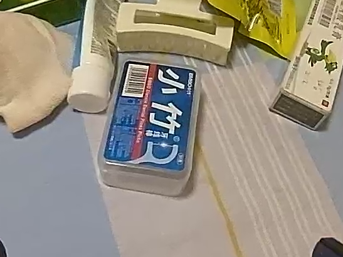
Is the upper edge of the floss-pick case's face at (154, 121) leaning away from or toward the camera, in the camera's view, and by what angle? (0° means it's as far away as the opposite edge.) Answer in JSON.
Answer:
{"direction": "away", "degrees": 31}
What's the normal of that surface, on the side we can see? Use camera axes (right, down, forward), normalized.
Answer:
x=0.04, y=-0.50, z=-0.86
